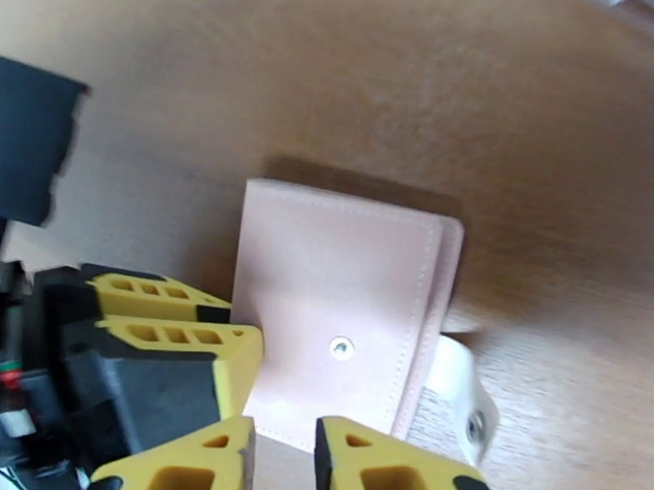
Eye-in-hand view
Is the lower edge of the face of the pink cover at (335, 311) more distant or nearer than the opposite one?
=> More distant.
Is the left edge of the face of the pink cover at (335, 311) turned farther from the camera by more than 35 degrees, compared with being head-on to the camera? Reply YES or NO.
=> NO
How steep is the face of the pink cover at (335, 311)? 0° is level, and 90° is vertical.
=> 4 degrees.
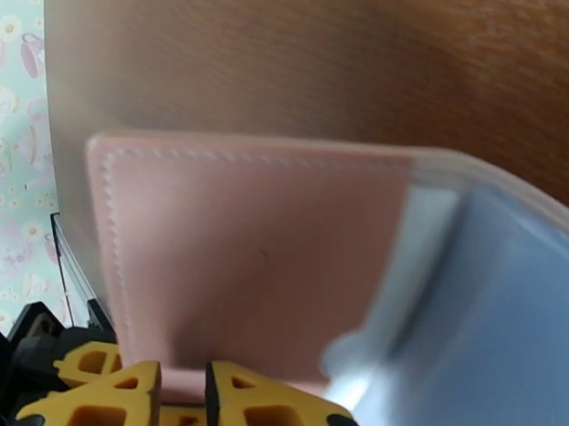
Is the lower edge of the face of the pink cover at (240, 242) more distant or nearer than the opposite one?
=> More distant.
